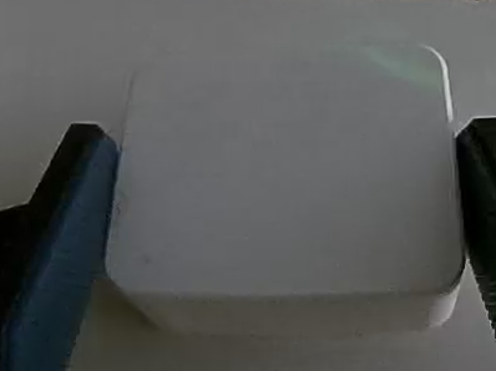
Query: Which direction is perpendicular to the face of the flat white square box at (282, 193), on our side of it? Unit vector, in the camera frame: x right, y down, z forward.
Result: x=-0.19, y=-0.36, z=-0.91
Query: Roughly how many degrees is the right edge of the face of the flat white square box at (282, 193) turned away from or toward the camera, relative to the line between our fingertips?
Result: toward the camera by 9°
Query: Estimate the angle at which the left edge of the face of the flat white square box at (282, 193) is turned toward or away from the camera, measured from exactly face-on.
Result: away from the camera by 9°
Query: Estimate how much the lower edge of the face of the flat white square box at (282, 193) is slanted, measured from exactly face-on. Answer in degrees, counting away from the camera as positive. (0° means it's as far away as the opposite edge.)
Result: -21
